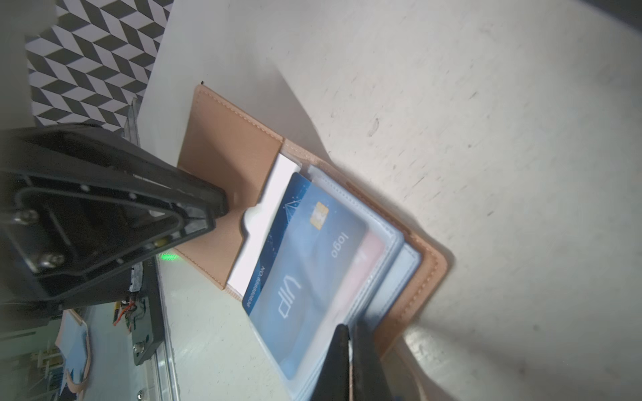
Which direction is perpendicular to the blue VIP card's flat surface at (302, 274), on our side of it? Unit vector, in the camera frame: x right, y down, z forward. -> (-0.57, -0.05, -0.82)
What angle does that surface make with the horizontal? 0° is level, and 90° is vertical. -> 5°.
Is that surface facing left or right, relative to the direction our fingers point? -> Left.
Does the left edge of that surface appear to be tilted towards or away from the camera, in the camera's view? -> Away from the camera.
